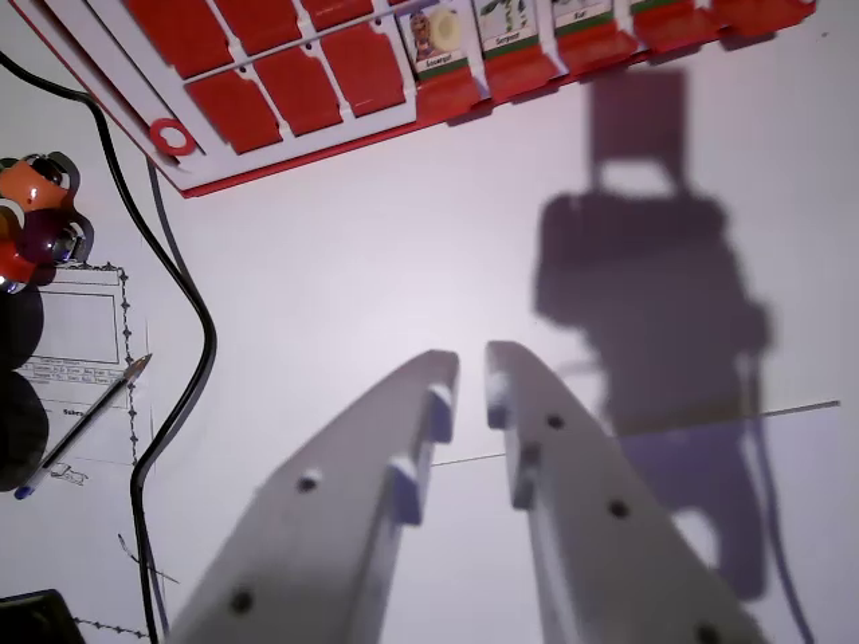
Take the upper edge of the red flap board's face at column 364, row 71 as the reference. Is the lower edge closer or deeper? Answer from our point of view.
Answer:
Deeper.
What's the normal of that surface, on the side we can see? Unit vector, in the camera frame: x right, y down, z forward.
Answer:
[0.10, 0.79, -0.60]
